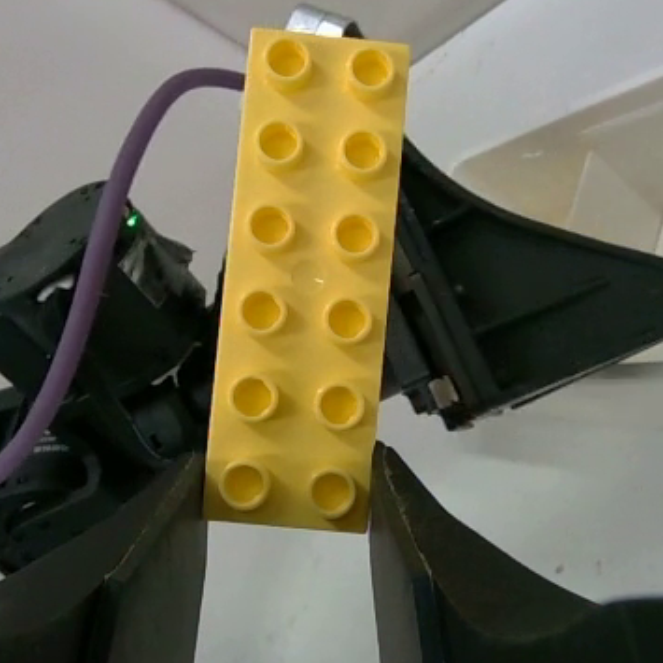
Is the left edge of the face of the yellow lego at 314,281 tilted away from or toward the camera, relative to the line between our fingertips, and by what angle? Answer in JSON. {"direction": "away", "degrees": 2}
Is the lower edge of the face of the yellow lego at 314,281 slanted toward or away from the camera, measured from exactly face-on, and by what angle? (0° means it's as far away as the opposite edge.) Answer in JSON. {"direction": "toward", "degrees": 8}
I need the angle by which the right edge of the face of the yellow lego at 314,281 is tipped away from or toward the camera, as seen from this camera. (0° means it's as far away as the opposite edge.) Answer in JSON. {"direction": "toward", "degrees": 2}
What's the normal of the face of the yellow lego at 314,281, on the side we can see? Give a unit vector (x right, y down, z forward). (-0.02, -0.08, -1.00)
